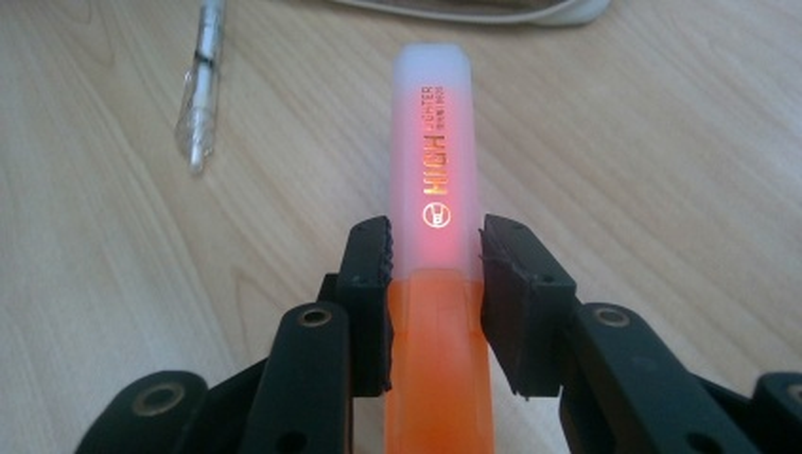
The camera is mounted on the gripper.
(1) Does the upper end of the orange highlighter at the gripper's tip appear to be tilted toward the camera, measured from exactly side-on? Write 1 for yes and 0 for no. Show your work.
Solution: Ends: upper column 426, row 43; lower column 445, row 453
Axis, lower to upper (right, down, forward): [-0.01, -0.90, 0.43]
Result: 0
